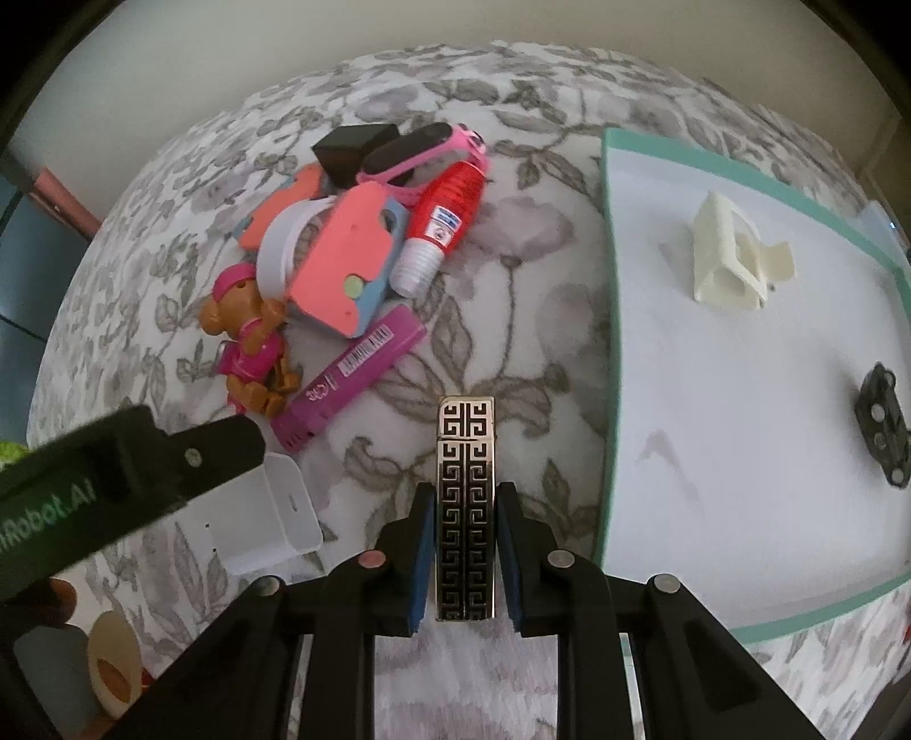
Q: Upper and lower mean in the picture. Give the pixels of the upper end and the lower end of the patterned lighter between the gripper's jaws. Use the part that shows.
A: (466,396) and (465,620)
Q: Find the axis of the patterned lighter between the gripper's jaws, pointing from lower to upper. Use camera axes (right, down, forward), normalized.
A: x=0.01, y=-0.96, z=0.28
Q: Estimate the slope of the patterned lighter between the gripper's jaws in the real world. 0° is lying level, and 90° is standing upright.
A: 4°
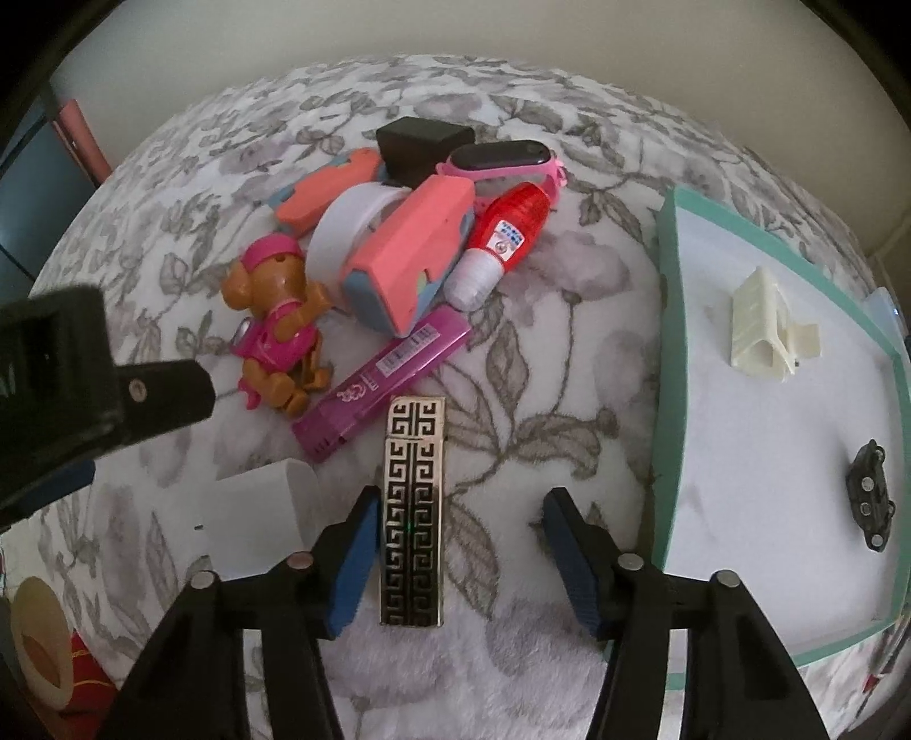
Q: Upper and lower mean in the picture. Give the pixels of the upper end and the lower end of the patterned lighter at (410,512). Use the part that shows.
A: (416,396) and (408,626)
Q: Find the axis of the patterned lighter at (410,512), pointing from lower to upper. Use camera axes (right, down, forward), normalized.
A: x=0.03, y=-0.92, z=0.40
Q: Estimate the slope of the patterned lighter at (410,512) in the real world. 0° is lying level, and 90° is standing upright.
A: 0°
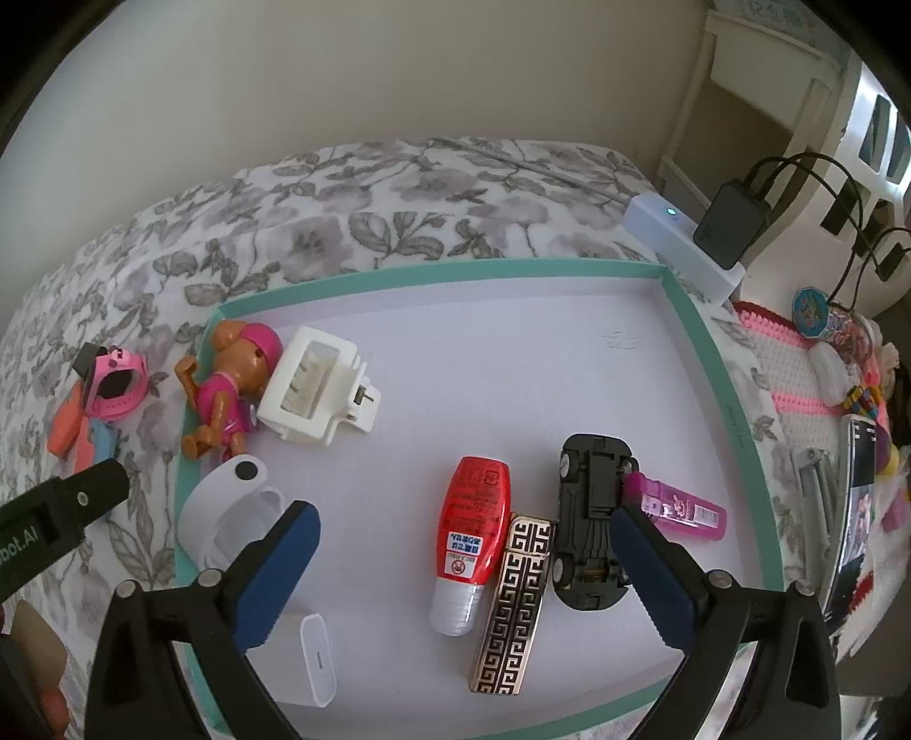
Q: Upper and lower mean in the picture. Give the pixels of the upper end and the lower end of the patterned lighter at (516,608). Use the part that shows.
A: (536,517) and (491,696)
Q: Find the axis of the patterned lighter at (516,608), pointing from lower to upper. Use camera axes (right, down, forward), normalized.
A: x=0.24, y=-0.85, z=0.48
